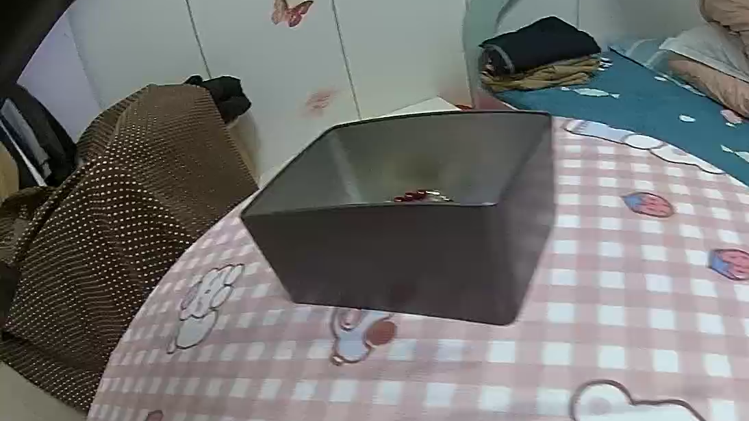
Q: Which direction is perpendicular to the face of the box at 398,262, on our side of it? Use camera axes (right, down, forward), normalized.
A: (-0.46, 0.60, -0.66)
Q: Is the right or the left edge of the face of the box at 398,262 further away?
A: The left edge
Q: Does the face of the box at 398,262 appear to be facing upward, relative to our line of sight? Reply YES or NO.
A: NO
